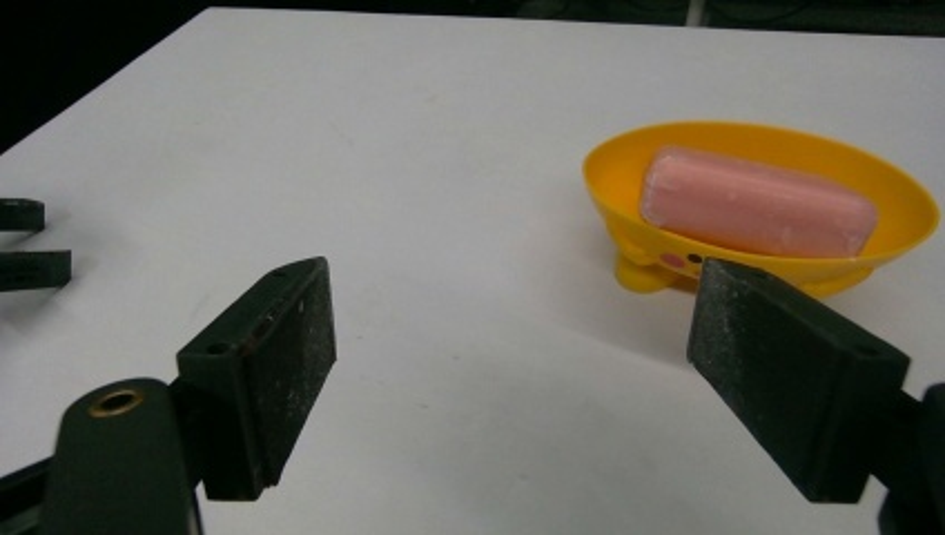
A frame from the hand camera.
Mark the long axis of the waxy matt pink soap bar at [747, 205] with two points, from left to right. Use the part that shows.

[644, 182] and [872, 233]

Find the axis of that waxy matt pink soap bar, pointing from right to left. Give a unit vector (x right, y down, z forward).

[-0.93, -0.27, 0.24]

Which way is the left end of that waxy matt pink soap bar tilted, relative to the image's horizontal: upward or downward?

up

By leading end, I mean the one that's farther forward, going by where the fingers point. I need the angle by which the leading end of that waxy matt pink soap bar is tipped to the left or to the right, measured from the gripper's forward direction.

left by 71 degrees

